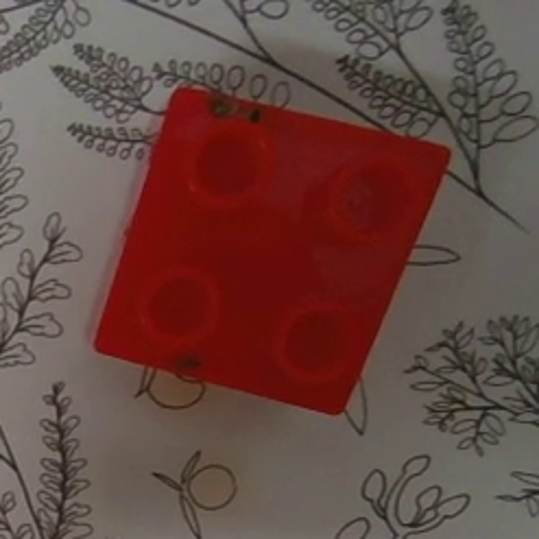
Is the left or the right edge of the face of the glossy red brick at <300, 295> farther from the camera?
Right.
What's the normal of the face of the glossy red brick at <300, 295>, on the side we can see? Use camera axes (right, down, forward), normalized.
(0.28, 0.02, -0.96)
